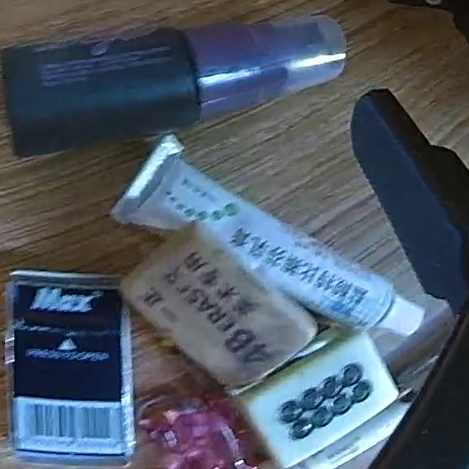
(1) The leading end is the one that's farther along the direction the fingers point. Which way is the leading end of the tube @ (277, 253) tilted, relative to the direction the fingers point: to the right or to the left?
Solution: left
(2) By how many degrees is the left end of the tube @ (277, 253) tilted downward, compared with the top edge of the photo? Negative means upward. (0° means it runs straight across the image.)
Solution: -32
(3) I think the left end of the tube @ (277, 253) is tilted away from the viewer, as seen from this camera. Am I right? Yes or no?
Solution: no
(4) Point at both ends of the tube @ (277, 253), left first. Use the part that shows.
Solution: (143, 163) and (416, 330)
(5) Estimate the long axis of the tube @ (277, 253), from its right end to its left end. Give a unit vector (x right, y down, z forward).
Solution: x=-0.81, y=-0.57, z=-0.11
